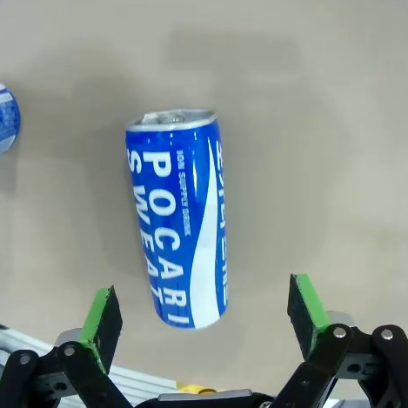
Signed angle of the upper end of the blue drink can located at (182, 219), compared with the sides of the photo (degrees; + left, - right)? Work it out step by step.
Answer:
Ends: upper (176, 109); lower (189, 328)
Result: 4
